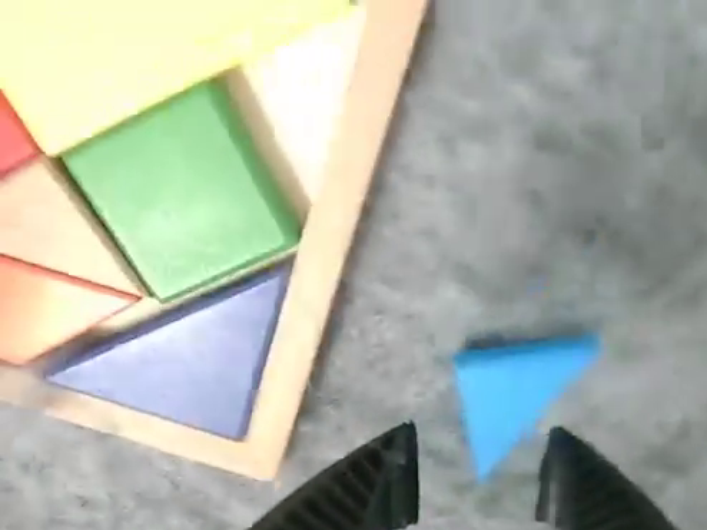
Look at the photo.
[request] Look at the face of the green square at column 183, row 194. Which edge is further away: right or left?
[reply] left
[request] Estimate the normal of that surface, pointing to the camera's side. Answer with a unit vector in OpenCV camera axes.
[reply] x=-0.15, y=0.30, z=-0.94
